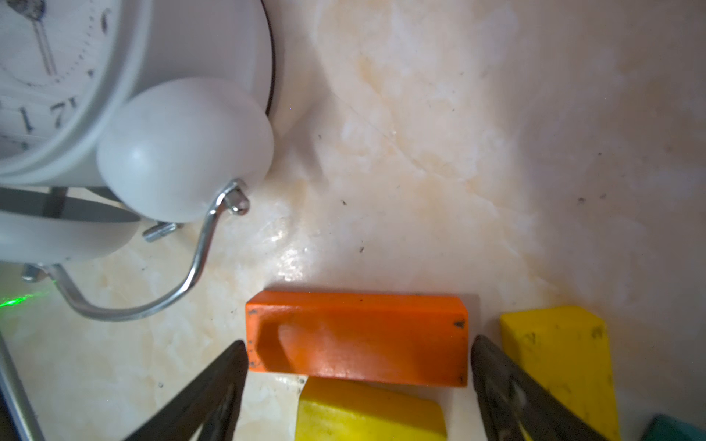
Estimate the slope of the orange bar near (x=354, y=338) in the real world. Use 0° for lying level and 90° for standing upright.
2 degrees.

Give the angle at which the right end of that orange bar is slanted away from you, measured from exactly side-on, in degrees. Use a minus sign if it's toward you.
-7

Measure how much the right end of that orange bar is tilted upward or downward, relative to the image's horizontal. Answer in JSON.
{"direction": "down", "degrees": 5}

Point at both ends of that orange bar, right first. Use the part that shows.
(x=471, y=349) and (x=241, y=328)

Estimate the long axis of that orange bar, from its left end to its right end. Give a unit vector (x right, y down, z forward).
x=0.99, y=0.03, z=-0.13

